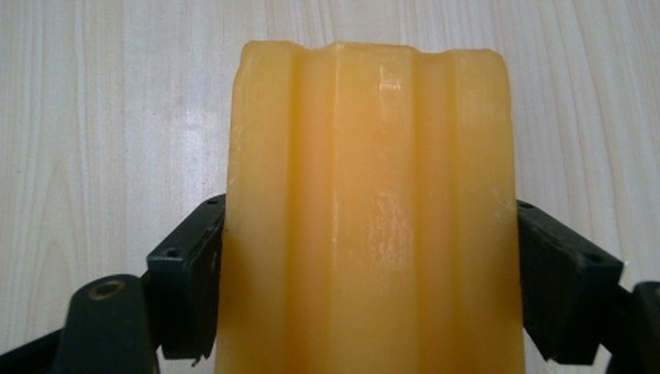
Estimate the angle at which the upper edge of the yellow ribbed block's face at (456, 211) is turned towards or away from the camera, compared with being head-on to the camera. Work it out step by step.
Normal (right, down, forward): x=0.00, y=-0.10, z=-1.00
Result: away from the camera by 2°
